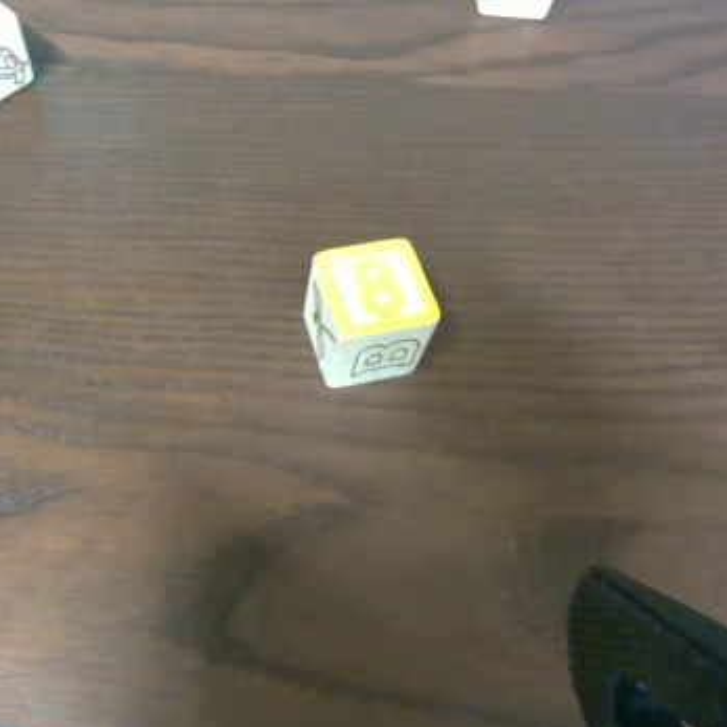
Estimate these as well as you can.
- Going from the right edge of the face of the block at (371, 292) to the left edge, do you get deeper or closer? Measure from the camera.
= closer
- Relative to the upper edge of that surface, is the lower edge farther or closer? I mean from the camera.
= closer
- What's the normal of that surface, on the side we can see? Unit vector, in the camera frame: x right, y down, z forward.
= x=0.18, y=-0.43, z=-0.89
